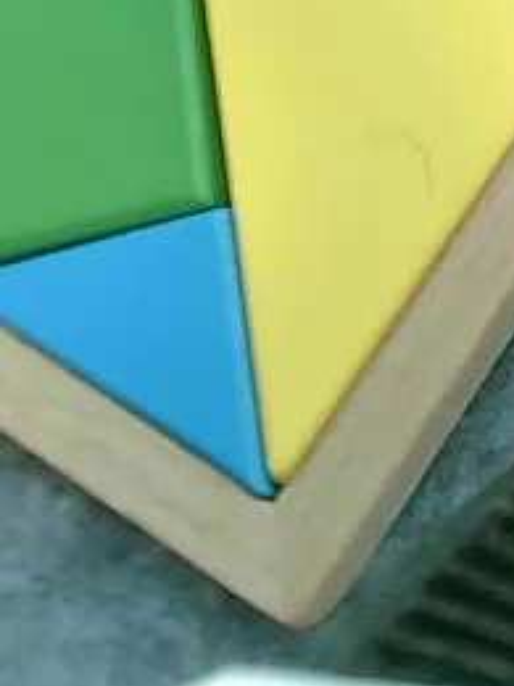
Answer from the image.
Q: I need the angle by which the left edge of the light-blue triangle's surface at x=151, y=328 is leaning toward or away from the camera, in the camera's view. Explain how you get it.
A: Normal (right, down, forward): (-0.48, -0.07, -0.88)
Result: 32° away.
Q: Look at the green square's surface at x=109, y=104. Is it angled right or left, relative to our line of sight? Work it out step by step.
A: Normal (right, down, forward): (-0.47, -0.09, -0.88)
Result: Left.
